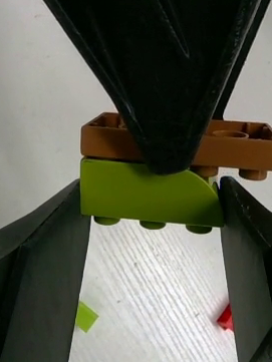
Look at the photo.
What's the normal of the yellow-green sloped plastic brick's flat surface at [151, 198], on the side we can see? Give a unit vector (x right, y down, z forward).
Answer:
[-0.13, 0.40, -0.91]
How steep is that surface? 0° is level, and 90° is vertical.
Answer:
43°
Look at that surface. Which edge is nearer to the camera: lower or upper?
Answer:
Upper
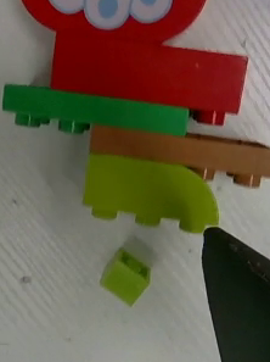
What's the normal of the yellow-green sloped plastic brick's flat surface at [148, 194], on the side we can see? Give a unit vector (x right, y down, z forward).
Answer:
[-0.03, 0.19, -0.98]
